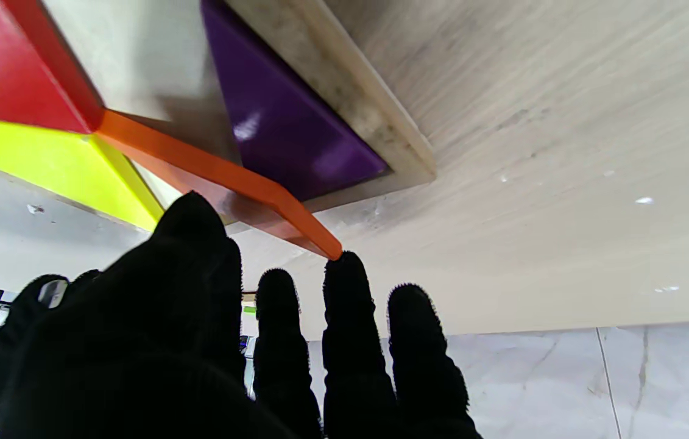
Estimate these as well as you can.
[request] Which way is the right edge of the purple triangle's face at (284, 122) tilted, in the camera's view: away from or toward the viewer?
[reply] toward
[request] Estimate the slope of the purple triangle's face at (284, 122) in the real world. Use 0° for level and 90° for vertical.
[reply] 2 deg
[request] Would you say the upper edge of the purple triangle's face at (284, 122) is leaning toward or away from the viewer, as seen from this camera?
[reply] toward
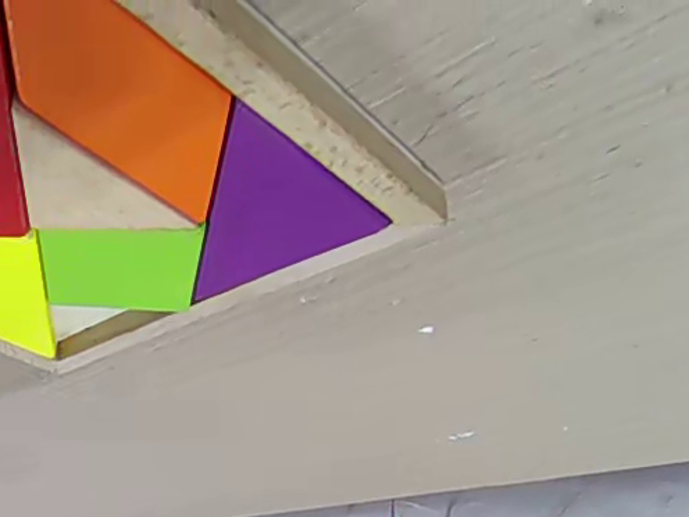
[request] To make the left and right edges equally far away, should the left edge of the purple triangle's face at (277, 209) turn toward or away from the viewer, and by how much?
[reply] turn it away from the viewer by 4 deg
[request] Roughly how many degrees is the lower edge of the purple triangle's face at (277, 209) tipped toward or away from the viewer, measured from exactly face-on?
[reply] away by 56 deg
